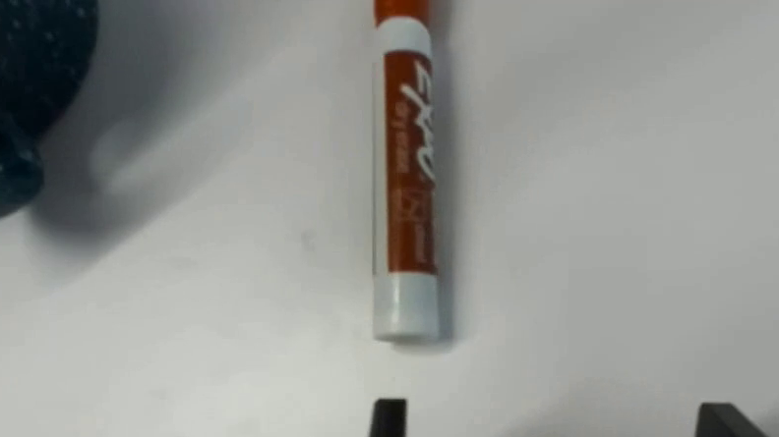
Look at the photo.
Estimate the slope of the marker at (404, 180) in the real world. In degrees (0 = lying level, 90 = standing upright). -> 0 deg.
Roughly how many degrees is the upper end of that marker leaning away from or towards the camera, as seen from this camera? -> Away by 21 deg.
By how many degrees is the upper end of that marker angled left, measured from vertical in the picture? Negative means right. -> 0
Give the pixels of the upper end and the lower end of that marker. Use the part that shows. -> (404, 0) and (405, 342)
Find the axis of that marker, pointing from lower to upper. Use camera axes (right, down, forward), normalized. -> x=0.00, y=-0.96, z=0.29
